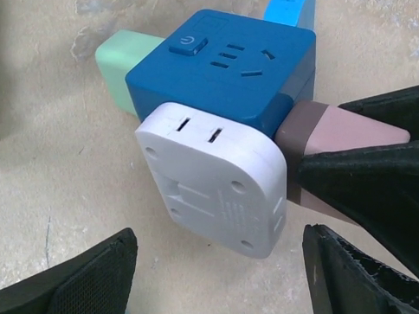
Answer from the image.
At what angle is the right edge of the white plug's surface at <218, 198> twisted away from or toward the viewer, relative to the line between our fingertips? 26 deg toward.
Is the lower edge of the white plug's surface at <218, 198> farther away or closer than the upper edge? Farther away.
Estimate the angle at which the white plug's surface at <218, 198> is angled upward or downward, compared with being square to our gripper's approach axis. 2 deg down.
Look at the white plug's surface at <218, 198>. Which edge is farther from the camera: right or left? Left.
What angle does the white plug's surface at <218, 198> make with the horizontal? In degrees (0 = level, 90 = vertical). 64 deg.
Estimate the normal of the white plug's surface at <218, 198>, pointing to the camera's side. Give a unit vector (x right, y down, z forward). (-0.49, 0.66, -0.56)
